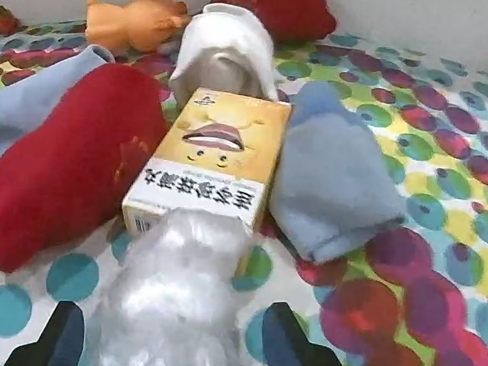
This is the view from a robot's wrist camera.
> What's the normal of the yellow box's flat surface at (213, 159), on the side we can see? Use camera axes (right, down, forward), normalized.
(0.05, -0.69, -0.72)
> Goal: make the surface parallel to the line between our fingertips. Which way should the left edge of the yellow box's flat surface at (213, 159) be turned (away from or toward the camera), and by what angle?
turn it 5 degrees toward the camera
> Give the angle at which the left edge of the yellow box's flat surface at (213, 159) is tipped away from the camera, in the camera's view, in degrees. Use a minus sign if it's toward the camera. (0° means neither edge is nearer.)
0
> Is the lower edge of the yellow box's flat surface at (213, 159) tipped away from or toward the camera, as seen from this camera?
toward
